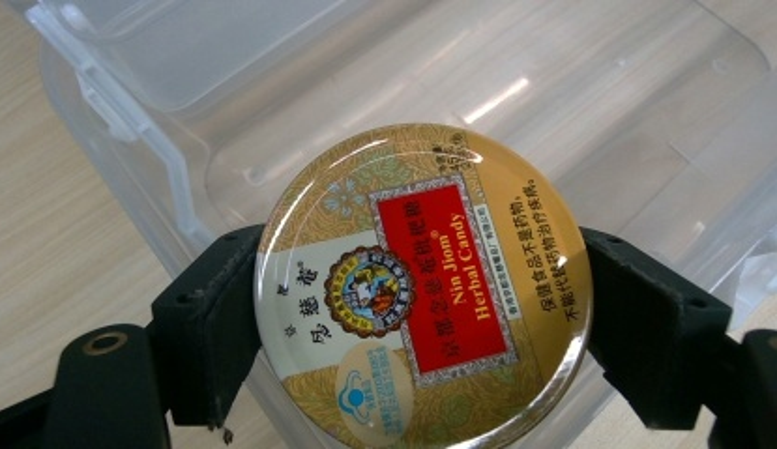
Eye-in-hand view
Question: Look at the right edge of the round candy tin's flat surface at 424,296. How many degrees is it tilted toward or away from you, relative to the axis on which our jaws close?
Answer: Away by 1°

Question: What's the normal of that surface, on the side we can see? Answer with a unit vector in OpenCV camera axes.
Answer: x=0.04, y=-0.17, z=-0.98

